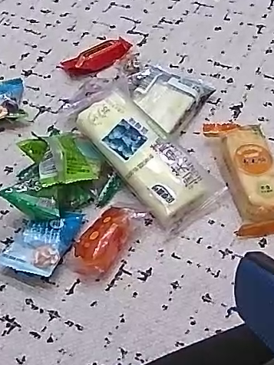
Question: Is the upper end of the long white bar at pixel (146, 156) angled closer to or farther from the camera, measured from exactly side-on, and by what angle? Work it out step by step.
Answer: Ends: upper (93, 99); lower (198, 214)
Axis, lower to upper (right, down, forward): x=-0.62, y=-0.70, z=0.36
Result: 23° farther from the camera

